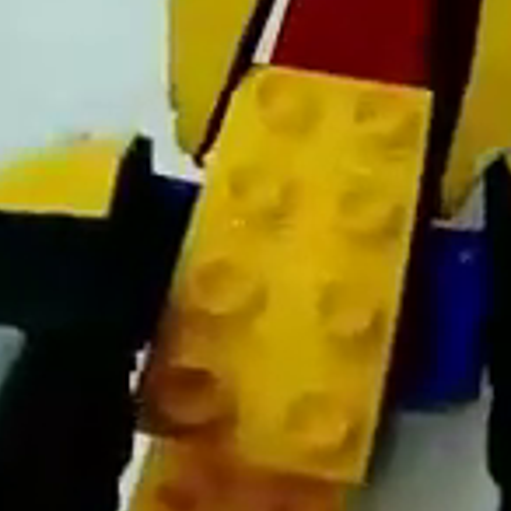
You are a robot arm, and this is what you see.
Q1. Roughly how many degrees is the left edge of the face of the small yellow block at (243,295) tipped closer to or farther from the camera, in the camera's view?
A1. 1° closer.

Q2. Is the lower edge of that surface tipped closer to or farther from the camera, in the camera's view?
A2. Closer.

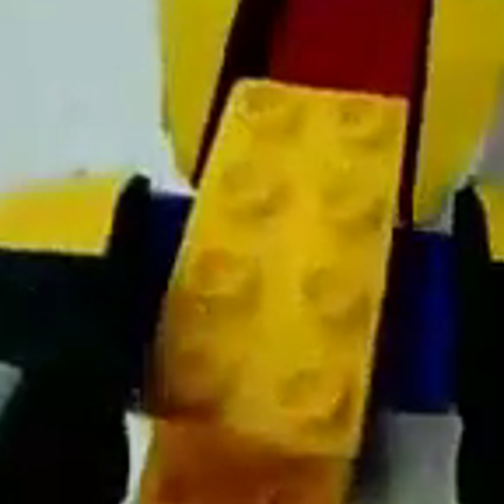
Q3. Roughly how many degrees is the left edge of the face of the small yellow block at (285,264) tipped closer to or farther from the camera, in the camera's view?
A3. 2° farther.

